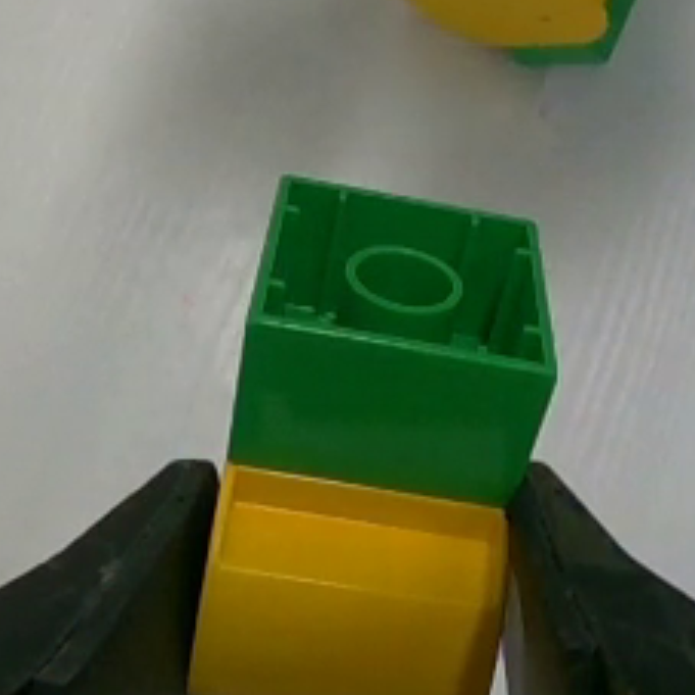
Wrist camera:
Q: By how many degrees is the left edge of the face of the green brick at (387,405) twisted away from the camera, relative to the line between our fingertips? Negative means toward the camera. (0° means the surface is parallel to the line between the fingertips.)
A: 2
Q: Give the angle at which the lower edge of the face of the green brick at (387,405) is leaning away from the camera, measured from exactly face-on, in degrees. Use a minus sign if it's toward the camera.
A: 39
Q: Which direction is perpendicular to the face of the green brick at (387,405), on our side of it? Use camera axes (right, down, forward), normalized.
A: x=-0.07, y=0.58, z=-0.81
